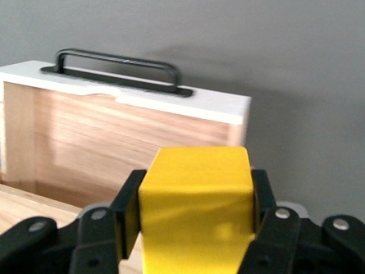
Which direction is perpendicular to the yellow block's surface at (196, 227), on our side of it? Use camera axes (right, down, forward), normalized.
x=-0.08, y=0.28, z=-0.96

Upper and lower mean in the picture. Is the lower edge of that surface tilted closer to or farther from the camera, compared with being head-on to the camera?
Farther

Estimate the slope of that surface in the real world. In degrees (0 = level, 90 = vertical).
15°

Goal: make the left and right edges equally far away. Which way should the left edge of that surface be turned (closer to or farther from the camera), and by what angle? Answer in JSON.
{"turn": "closer", "degrees": 2}

